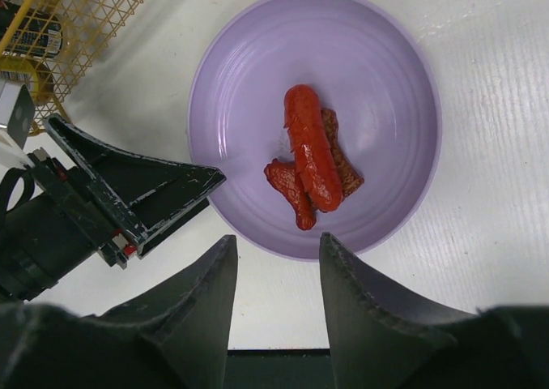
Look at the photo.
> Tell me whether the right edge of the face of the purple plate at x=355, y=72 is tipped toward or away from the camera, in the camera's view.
Toward the camera
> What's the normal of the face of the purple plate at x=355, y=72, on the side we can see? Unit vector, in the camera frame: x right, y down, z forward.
x=-0.42, y=0.23, z=-0.88
